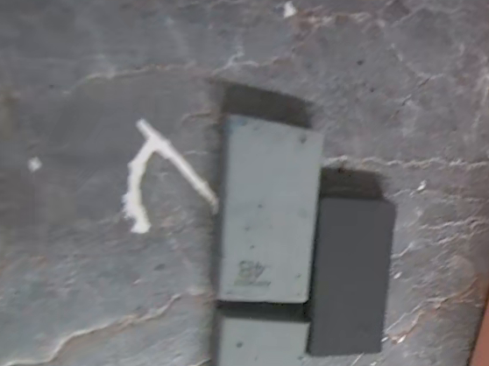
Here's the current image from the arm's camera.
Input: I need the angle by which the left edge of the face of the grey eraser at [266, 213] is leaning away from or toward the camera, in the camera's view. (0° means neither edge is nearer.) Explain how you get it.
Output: Normal (right, down, forward): [0.22, 0.10, -0.97]
Result: toward by 15°
